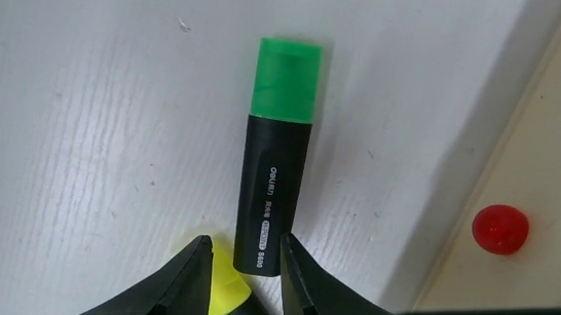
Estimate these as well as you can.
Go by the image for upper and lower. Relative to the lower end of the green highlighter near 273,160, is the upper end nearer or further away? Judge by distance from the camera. Nearer.
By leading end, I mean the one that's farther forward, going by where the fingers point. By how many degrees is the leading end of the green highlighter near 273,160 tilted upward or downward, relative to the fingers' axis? 56 degrees upward.
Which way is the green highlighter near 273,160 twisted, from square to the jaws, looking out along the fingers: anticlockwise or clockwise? Clockwise.
